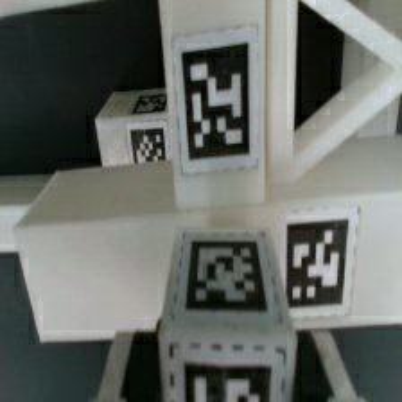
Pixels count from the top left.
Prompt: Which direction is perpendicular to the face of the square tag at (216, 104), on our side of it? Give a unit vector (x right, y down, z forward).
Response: x=-0.08, y=0.44, z=-0.90

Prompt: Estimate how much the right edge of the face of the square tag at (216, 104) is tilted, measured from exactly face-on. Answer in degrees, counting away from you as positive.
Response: -2

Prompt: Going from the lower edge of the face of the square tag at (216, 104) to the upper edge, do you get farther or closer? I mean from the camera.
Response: Closer.

